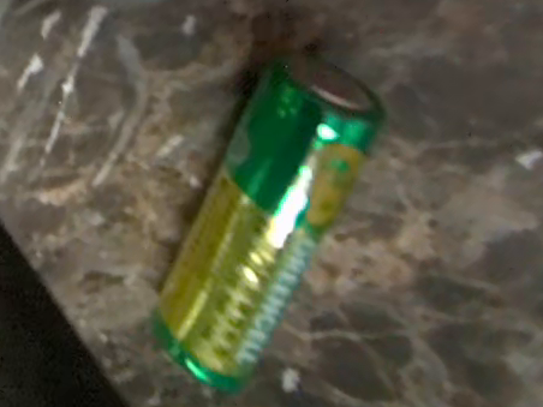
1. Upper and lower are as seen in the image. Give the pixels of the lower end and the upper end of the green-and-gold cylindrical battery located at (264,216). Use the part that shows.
(189,371) and (336,67)
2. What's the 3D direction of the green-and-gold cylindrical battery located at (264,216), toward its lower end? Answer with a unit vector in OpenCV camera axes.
[-0.43, 0.75, 0.51]
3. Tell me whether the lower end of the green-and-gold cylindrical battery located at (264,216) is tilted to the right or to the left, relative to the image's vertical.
to the left
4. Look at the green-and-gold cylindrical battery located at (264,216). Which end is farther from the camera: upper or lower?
the lower end
